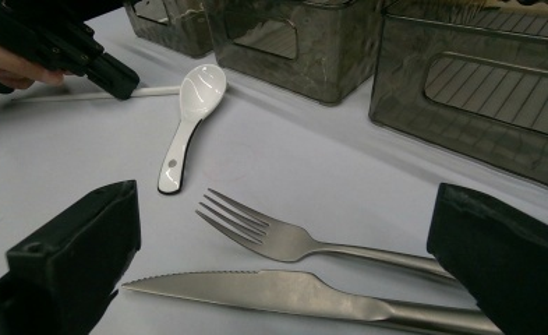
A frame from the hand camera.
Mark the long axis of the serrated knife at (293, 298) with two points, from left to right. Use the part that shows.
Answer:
(125, 274) and (499, 325)
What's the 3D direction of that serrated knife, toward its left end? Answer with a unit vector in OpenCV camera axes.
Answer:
[-0.98, -0.02, 0.19]
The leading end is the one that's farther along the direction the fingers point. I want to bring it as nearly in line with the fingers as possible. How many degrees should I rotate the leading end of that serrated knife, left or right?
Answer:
Turn it 75° right
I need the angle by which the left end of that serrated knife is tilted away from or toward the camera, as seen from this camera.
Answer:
8° away from the camera
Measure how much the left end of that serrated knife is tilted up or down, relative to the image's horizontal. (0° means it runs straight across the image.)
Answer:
8° up
